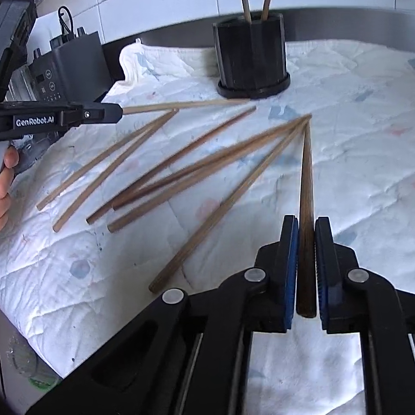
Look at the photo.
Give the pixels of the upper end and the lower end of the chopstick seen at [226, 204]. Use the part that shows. [306, 119] and [150, 291]
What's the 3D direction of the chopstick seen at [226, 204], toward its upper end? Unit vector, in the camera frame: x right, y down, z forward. [0.64, -0.66, 0.39]
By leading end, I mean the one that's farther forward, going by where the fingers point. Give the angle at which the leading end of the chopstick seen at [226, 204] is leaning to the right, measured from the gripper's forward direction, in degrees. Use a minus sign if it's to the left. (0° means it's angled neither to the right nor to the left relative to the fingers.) 28
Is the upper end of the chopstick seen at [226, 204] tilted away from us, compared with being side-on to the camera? Yes.
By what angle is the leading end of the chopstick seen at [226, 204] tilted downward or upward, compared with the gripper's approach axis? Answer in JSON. {"direction": "up", "degrees": 23}
